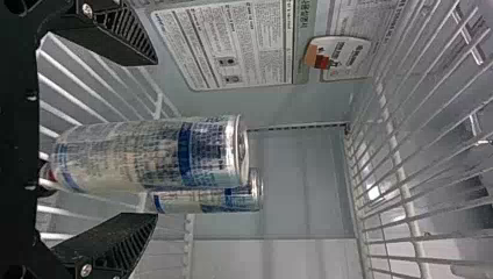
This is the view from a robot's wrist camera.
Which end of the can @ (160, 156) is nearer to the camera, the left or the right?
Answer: the right end
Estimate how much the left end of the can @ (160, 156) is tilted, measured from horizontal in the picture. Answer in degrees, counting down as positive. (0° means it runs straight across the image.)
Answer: 4
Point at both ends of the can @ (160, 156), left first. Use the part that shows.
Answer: (50, 163) and (247, 150)
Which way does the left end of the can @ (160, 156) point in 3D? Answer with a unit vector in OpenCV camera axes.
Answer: [-0.99, 0.07, 0.14]
